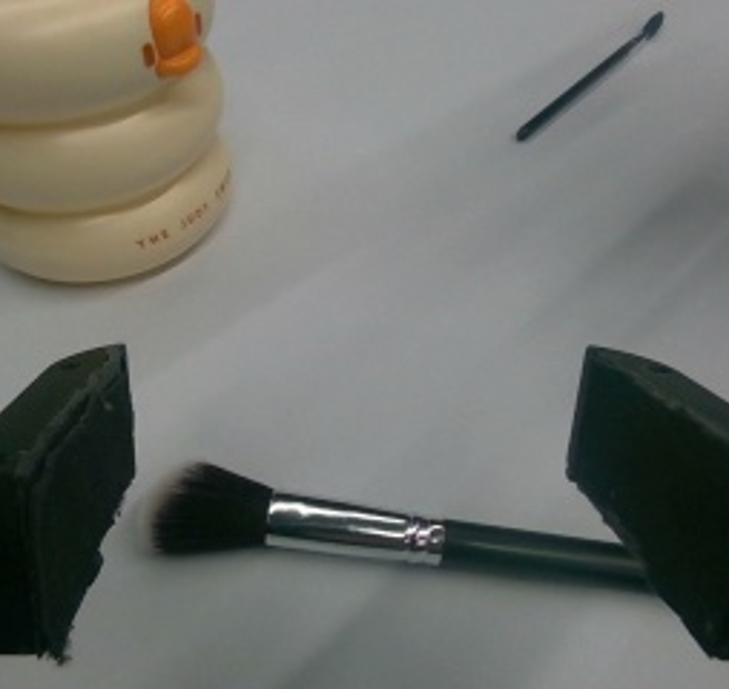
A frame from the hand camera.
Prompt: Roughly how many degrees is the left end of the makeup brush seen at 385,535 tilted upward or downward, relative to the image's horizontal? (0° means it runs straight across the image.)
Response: 7° upward.

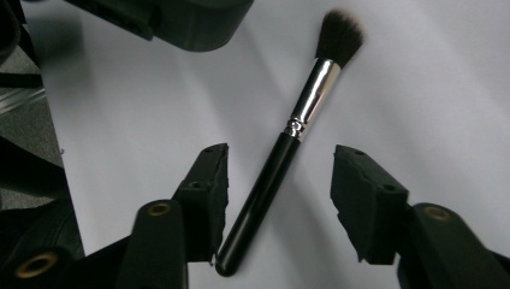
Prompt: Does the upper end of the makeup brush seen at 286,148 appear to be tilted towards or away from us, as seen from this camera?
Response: Away from us.

